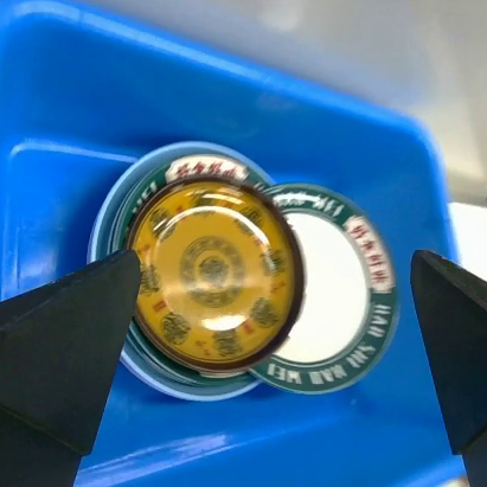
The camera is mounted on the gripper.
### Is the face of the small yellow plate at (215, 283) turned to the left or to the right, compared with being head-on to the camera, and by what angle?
26° right.

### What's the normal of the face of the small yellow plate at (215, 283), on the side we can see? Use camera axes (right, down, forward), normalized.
[0.49, -0.17, -0.86]

